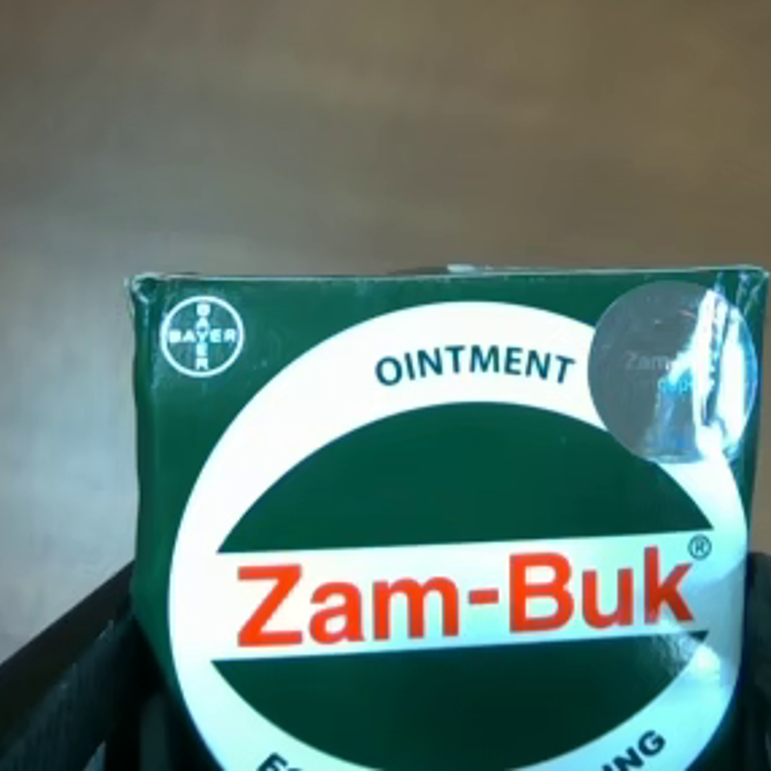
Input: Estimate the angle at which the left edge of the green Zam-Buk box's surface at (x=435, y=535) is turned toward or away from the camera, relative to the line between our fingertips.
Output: 6 deg toward the camera
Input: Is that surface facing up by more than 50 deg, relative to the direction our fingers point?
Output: No
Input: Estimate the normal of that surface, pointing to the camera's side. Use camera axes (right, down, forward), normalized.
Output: [0.02, 0.06, -1.00]
